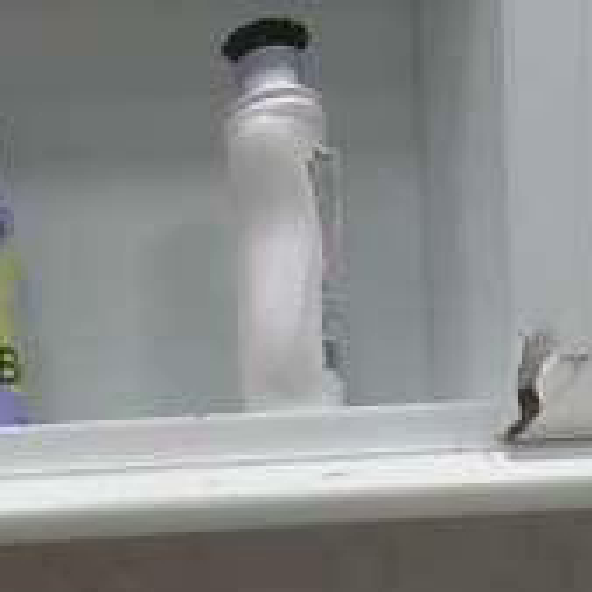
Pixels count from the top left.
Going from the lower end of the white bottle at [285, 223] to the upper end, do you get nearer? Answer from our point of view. no
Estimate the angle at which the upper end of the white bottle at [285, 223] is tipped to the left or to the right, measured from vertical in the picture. 4° to the left
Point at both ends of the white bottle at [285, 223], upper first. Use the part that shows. [270, 18] and [298, 409]
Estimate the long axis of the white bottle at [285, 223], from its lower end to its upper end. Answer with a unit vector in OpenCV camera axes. [-0.10, -0.95, 0.30]
